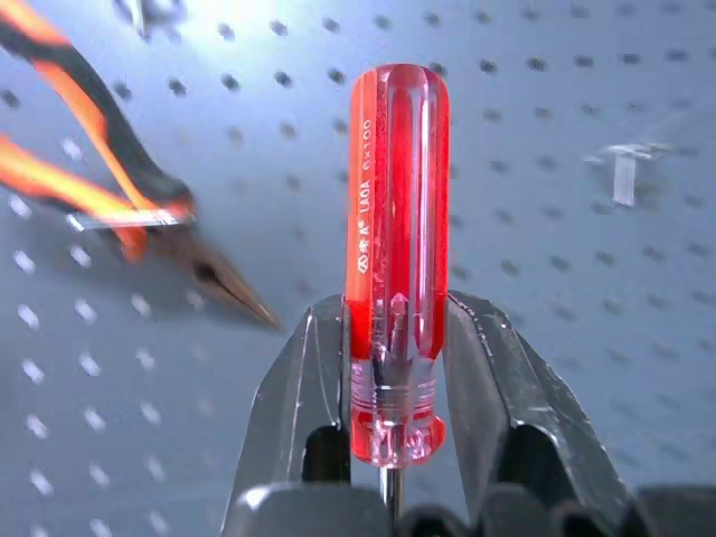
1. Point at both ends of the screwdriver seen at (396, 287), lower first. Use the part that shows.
(397, 518) and (395, 64)
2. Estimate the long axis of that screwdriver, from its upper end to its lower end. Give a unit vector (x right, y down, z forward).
(0.01, 1.00, 0.05)
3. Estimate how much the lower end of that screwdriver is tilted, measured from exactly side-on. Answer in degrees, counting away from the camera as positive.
7
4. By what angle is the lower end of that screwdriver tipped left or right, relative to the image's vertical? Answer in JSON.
{"direction": "none", "degrees": 0}
